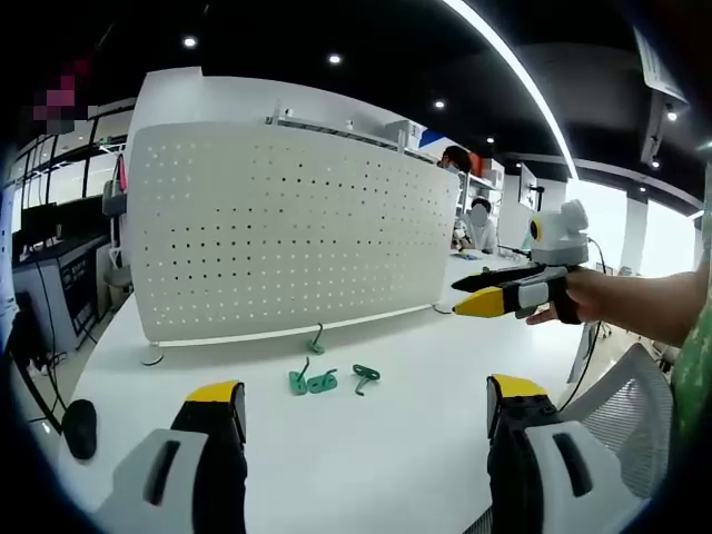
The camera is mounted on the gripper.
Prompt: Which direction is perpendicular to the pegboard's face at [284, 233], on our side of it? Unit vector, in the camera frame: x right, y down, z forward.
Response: x=0.50, y=0.28, z=-0.82

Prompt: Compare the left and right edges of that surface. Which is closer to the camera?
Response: Left

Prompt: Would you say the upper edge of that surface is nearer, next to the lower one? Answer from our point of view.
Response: Yes

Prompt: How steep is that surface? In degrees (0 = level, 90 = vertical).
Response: 90°

